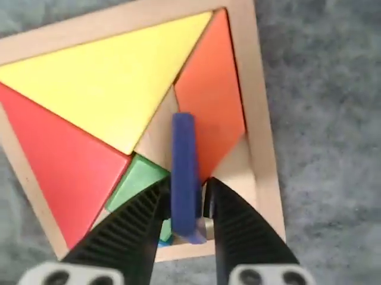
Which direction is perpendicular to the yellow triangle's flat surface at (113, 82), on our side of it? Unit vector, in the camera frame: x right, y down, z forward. [-0.13, 0.31, -0.94]
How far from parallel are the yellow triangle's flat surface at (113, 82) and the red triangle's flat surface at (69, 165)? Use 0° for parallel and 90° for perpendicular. 3 degrees
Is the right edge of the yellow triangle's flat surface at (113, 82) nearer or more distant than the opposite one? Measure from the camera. Nearer
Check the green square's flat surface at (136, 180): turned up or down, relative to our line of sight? Down
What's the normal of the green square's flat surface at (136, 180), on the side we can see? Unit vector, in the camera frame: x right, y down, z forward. [-0.05, 0.36, -0.93]
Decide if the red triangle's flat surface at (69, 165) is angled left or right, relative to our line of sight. Left
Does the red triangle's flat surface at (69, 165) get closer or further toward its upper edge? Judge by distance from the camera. Closer
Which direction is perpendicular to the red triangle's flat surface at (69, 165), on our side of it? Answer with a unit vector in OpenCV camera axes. [-0.15, 0.36, -0.92]
